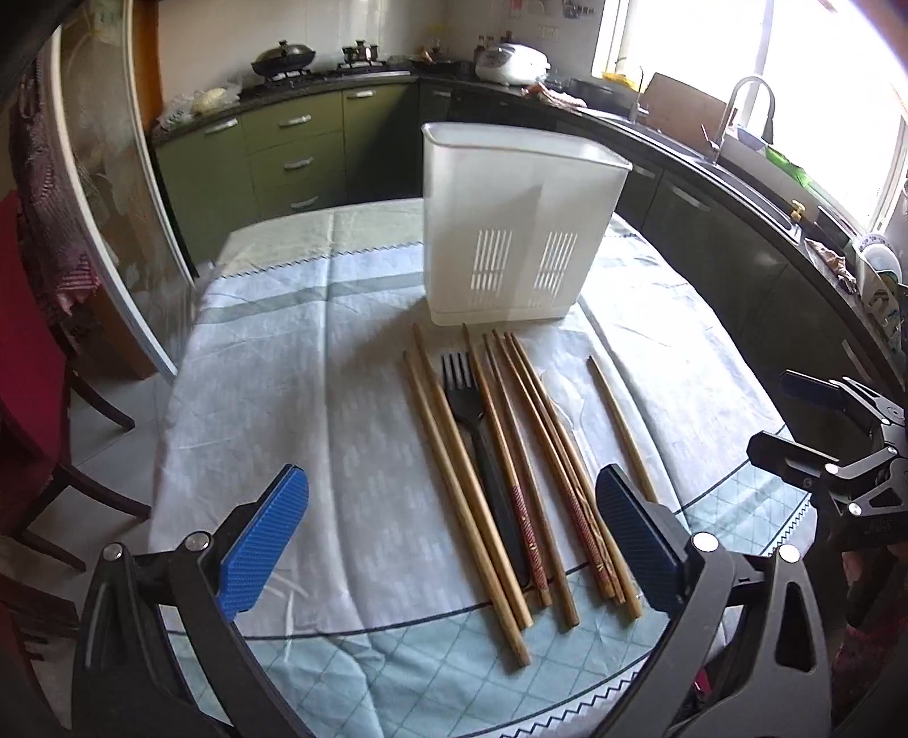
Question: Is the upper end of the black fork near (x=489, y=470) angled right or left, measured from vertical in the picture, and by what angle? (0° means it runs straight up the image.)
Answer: Left by 18 degrees

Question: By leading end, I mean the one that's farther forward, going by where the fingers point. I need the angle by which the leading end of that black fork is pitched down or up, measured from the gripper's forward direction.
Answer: Up by 39 degrees

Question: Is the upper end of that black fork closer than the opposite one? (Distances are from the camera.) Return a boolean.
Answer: False

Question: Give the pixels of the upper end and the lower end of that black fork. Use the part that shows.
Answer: (x=450, y=353) and (x=527, y=586)

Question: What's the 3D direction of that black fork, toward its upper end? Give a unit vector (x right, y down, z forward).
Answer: (-0.26, -0.78, 0.57)

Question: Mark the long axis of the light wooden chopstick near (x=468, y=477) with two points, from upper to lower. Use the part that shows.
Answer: (x=412, y=324) and (x=526, y=627)

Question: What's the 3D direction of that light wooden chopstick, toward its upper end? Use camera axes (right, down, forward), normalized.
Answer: (-0.32, -0.76, 0.56)

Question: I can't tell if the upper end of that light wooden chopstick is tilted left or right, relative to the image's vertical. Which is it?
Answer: Left

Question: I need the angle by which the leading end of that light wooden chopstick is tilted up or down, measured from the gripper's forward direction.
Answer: Up by 39 degrees

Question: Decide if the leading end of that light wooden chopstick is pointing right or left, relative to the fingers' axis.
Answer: Left

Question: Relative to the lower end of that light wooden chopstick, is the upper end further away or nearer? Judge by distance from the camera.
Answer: Further away

